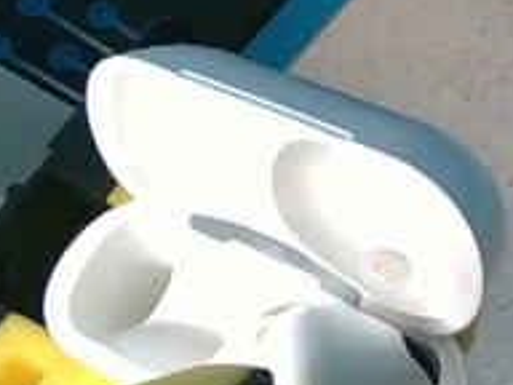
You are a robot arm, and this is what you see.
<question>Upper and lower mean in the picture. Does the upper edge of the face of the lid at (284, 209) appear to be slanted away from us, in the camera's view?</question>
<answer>nope</answer>
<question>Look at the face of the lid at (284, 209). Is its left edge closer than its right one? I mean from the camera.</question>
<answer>nope</answer>
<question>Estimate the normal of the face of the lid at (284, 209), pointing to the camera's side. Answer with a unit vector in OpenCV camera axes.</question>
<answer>x=-0.71, y=0.40, z=-0.58</answer>
